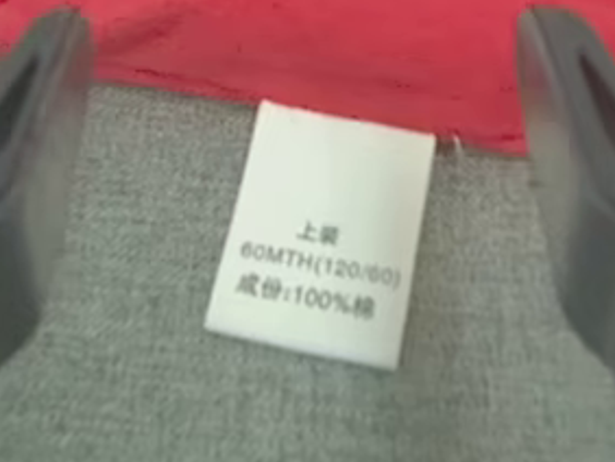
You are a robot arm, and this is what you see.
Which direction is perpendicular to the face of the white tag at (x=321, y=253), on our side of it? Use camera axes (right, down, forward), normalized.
x=0.08, y=-0.39, z=-0.92

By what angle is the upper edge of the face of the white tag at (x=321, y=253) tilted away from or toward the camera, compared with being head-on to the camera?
22° away

